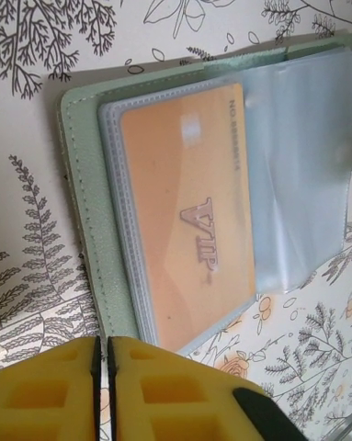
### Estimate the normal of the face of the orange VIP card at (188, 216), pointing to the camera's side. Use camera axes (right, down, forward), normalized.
x=0.69, y=0.19, z=-0.70

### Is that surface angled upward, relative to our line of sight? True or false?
false

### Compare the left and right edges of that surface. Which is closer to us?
the left edge

